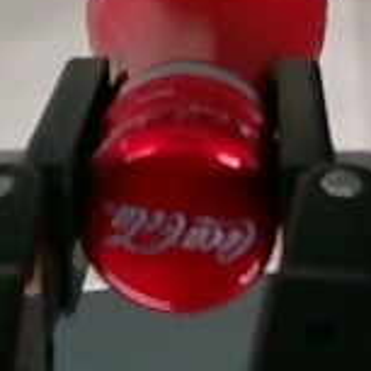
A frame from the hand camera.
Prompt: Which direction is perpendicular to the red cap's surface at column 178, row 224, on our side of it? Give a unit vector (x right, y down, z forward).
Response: [0.02, 0.48, -0.87]

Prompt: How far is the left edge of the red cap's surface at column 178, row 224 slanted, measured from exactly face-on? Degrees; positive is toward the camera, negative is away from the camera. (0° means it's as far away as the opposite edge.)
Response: 1

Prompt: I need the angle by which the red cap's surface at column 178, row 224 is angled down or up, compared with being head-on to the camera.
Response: 31 degrees down.

